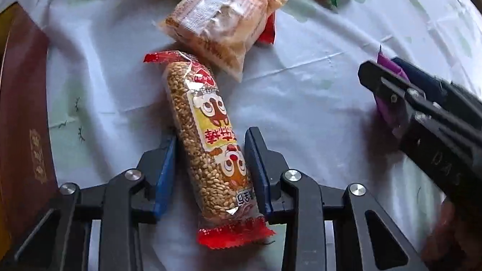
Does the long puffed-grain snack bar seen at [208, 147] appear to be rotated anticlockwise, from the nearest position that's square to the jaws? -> Yes
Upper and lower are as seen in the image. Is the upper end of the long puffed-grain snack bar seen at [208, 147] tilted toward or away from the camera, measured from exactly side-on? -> Away
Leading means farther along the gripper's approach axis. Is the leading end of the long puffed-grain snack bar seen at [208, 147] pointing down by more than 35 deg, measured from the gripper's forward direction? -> No
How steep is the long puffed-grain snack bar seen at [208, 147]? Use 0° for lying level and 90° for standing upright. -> 1 deg
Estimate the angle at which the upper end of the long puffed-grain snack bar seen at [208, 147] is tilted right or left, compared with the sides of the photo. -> 17 deg left
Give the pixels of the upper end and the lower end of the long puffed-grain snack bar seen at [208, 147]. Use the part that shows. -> [180, 45] and [240, 245]
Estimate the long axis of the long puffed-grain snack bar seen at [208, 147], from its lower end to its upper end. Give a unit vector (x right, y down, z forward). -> x=-0.33, y=-0.92, z=0.20
